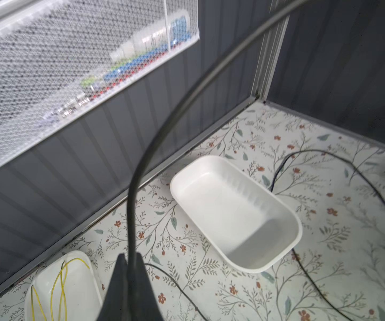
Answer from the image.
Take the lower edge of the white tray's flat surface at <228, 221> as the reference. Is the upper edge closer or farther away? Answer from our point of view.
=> farther away
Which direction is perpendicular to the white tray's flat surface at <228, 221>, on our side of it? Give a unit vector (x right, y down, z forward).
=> [-0.02, -0.62, -0.79]
